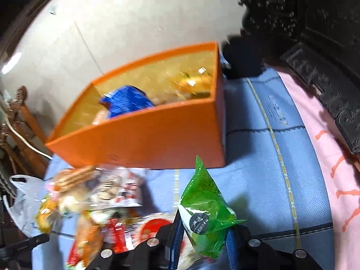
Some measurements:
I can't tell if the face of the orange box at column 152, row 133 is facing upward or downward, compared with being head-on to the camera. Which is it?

down

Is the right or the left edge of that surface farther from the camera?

left

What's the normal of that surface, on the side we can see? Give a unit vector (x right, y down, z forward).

x=-0.15, y=0.75, z=-0.65

